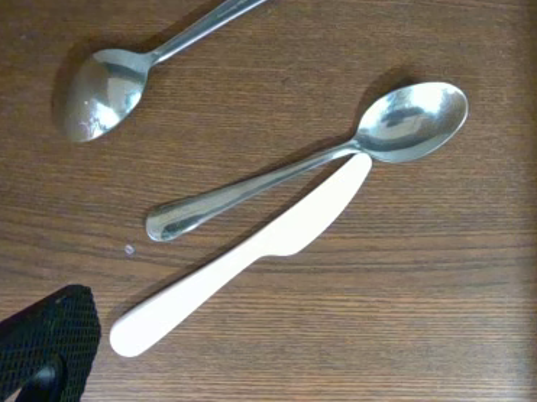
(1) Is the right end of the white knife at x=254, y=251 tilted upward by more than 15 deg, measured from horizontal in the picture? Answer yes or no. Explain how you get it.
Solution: Ends: right x=377, y=169; left x=112, y=346
Result: Yes.
